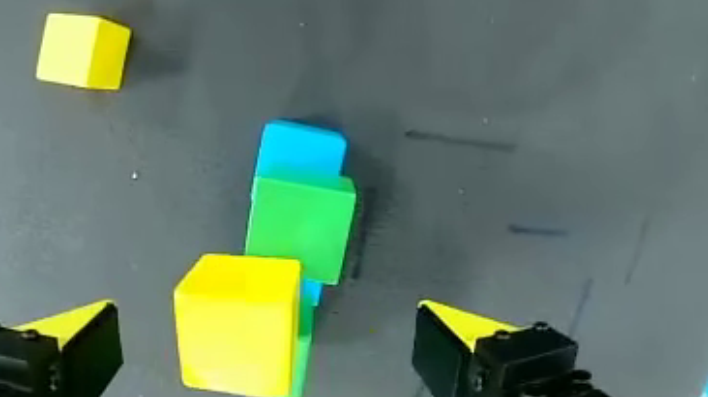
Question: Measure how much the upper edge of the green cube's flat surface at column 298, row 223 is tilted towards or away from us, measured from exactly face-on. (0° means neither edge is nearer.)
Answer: 16 deg towards us

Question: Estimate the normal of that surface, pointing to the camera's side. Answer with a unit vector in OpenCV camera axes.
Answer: (0.04, 0.22, -0.98)

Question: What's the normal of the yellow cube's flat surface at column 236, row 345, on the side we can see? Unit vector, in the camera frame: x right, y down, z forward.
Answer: (0.07, 0.20, -0.98)

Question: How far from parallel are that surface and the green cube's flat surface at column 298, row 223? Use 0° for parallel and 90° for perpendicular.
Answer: 2 deg

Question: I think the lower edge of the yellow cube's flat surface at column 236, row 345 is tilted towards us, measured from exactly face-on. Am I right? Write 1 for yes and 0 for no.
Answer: 0

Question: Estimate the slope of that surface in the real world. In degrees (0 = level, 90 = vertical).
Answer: 2 deg

